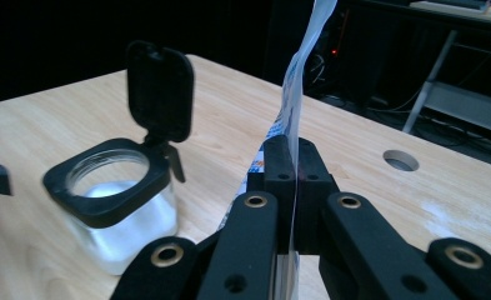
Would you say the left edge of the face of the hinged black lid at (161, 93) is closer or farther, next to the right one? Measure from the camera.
farther
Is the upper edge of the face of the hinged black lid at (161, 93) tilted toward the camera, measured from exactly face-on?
yes
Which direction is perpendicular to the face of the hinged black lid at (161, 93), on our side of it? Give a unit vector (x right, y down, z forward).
x=-0.53, y=0.33, z=-0.78
